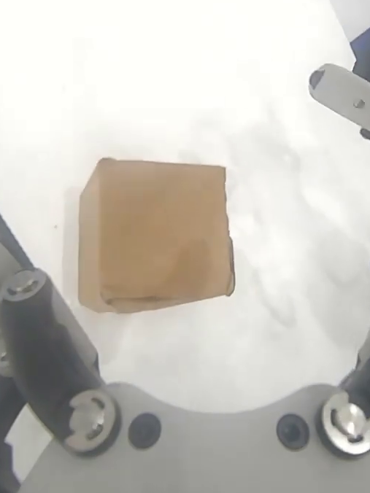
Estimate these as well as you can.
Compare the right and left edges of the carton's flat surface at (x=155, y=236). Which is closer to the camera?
the left edge
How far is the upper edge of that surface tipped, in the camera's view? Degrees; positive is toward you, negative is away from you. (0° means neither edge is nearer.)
-9
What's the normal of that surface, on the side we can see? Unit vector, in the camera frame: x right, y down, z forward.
x=0.37, y=-0.13, z=-0.92
